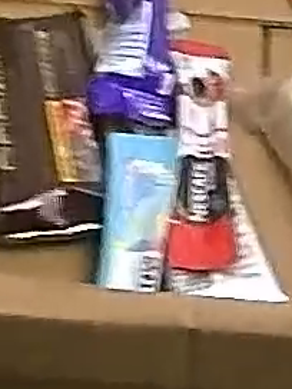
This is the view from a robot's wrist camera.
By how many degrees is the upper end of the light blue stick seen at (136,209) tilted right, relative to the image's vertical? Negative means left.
5
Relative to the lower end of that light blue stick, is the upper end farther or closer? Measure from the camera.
Farther.
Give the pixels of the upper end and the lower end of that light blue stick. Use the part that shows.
(142,127) and (128,291)
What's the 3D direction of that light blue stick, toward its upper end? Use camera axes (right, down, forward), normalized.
(0.07, -0.89, 0.46)
